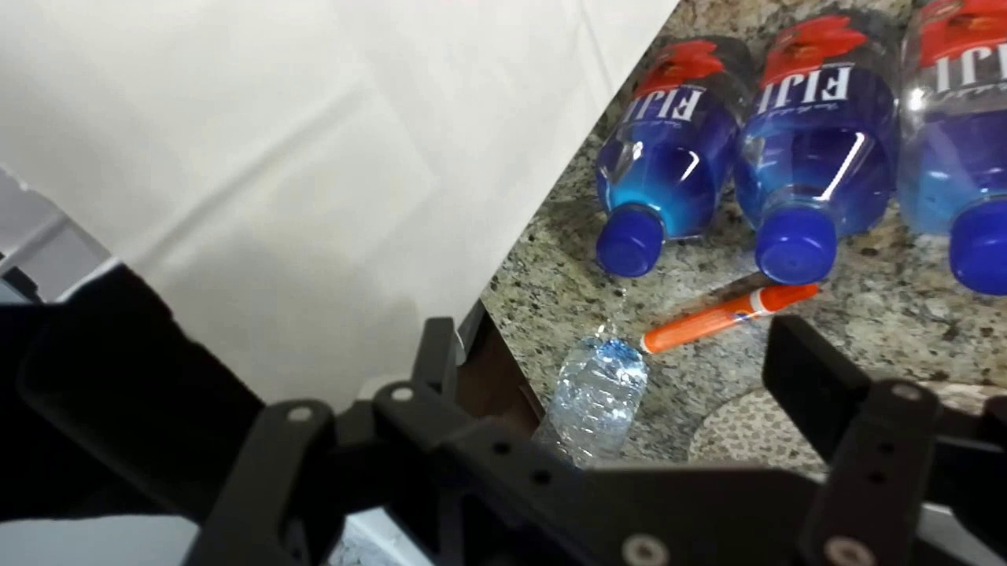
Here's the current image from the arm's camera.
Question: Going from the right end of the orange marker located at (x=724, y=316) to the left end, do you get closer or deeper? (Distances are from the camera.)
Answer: Deeper.

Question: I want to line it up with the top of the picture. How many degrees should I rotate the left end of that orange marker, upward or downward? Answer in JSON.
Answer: {"turn": "up", "degrees": 20}

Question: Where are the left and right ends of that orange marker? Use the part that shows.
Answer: (x=640, y=346) and (x=816, y=283)

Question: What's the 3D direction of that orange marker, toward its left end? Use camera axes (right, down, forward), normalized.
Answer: (-0.52, 0.34, 0.79)

